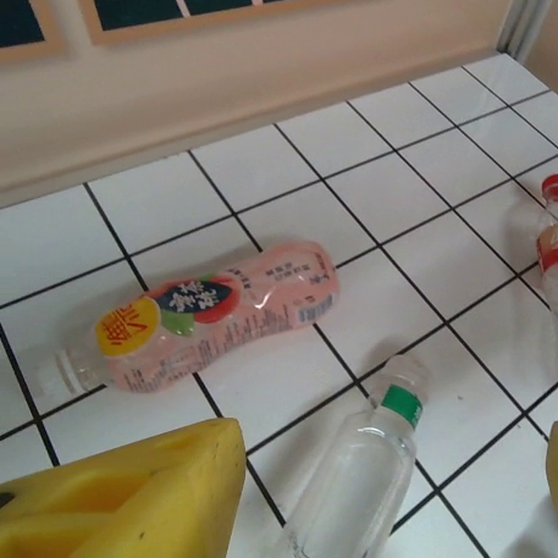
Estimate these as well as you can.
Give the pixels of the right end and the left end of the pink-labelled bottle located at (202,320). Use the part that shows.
(332,263) and (40,390)

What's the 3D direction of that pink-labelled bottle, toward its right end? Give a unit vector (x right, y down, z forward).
x=0.88, y=-0.38, z=0.28

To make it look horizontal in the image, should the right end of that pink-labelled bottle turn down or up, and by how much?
turn it 23 degrees down

